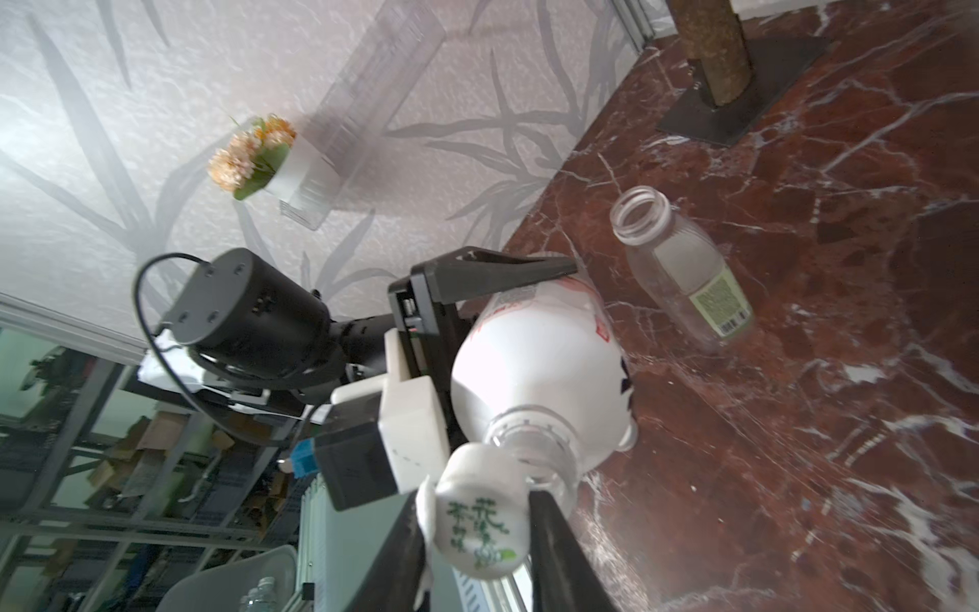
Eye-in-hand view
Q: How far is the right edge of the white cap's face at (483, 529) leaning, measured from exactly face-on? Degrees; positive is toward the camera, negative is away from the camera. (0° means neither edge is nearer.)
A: 5
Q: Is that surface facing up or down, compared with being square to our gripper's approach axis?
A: Up.
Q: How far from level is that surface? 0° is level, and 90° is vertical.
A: 54 degrees.
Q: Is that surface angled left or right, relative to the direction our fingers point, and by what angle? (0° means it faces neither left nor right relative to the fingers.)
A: 5 degrees left.
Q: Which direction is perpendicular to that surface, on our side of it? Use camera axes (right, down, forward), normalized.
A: [-0.06, 0.05, -1.00]
